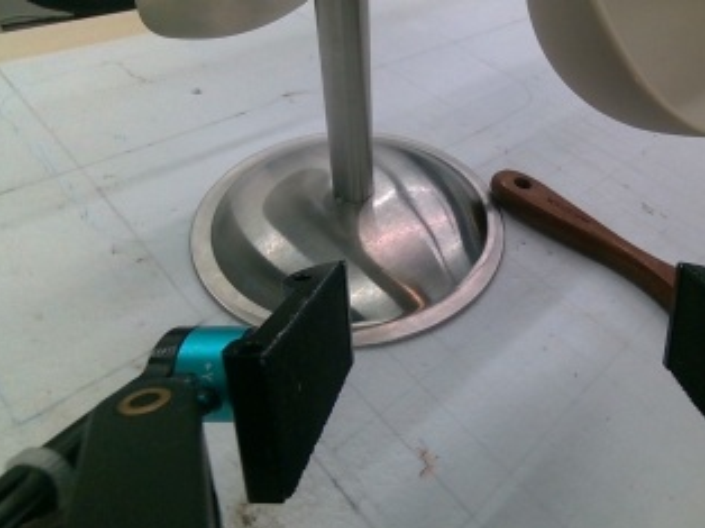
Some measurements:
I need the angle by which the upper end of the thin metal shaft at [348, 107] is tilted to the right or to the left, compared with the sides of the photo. 4° to the left
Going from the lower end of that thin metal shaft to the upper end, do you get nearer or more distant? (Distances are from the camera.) nearer
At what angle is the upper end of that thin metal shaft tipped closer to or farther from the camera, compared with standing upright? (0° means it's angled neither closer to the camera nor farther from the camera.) 2° farther from the camera
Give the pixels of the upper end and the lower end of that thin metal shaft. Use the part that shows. [341, 0] and [354, 203]
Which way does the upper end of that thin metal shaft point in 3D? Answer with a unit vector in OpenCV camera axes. (-0.06, -0.70, -0.72)
